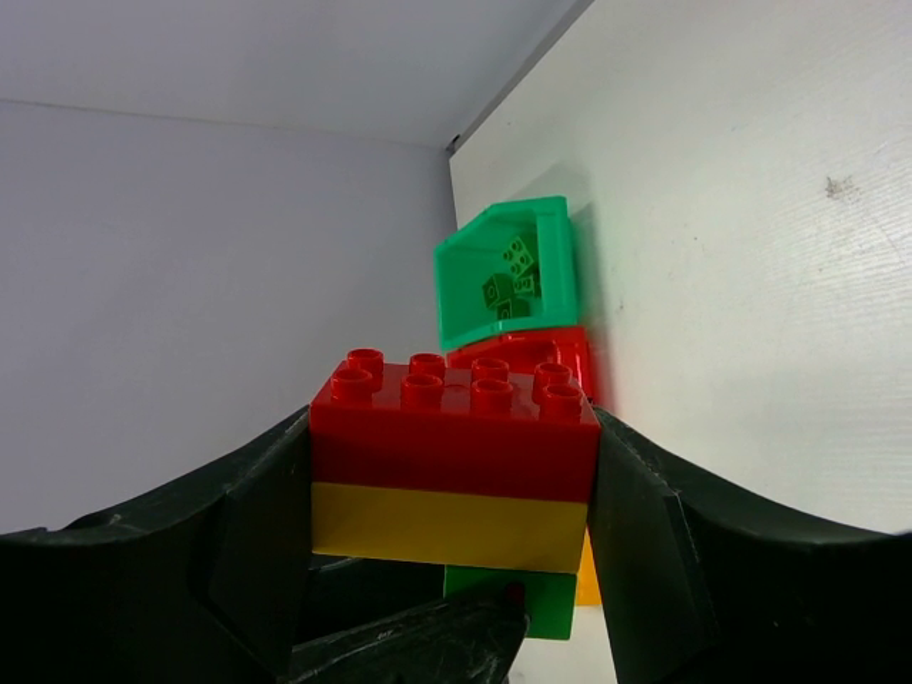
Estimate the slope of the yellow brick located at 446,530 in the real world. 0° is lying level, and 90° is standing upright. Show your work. Ends: left 307,517; right 585,542
Axis, right to left (right, down, forward): x=-1.00, y=-0.06, z=0.07
Up: x=-0.90, y=0.03, z=-0.44
Result: 59°
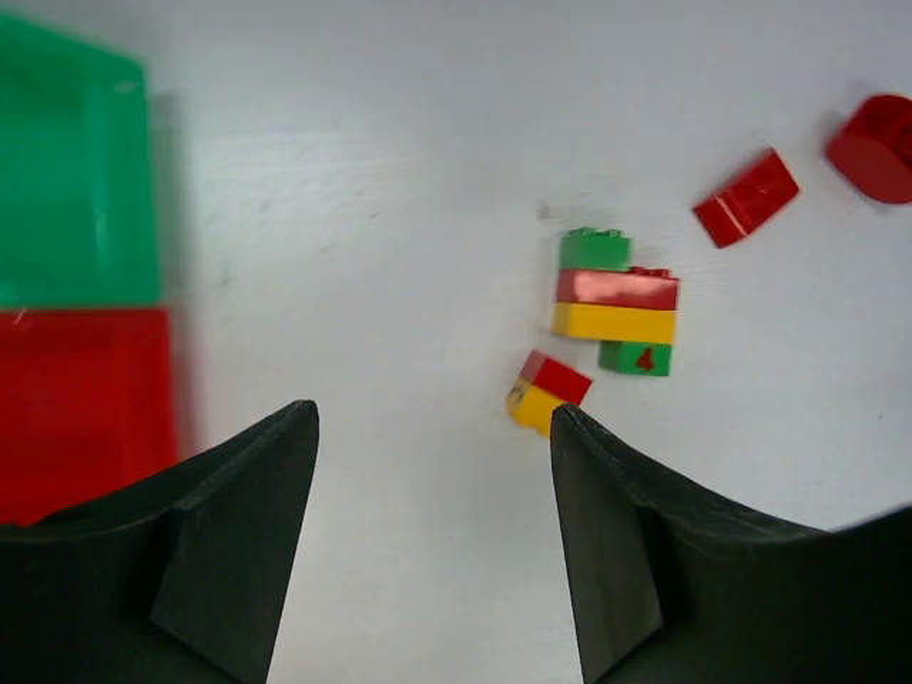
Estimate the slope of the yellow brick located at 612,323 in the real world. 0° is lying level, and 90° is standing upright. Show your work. Ends: right 674,330; left 553,318
Axis, left to right (right, down, forward): x=0.99, y=0.09, z=0.14
Up: x=0.13, y=0.09, z=-0.99
Result: 0°
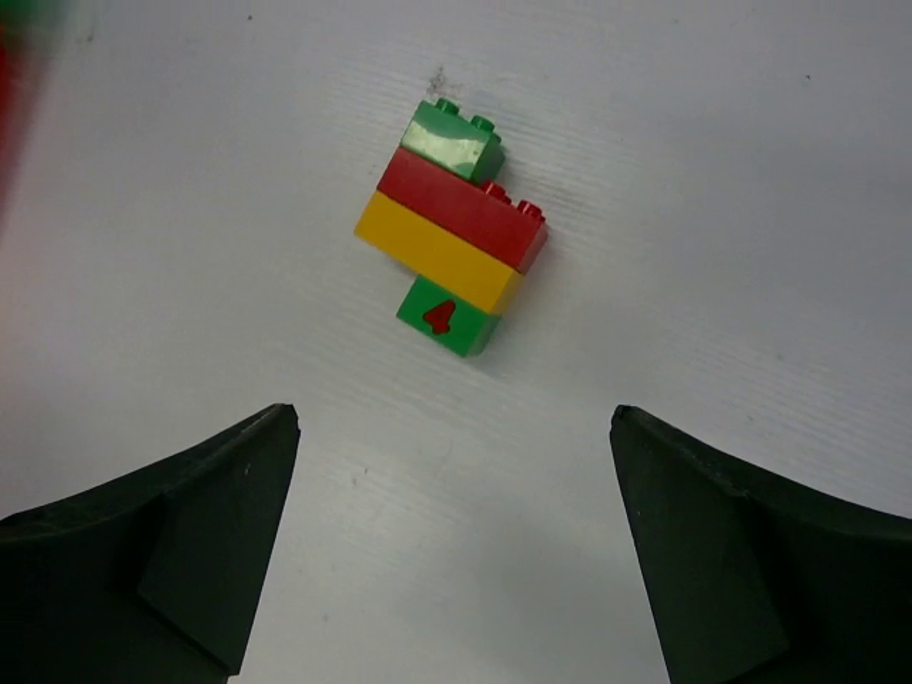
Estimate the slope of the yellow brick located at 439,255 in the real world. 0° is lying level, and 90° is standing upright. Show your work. Ends: right 511,299; left 364,211
Axis, left to right (right, down, forward): x=0.83, y=0.53, z=-0.19
Up: x=-0.24, y=0.03, z=-0.97
Result: 0°
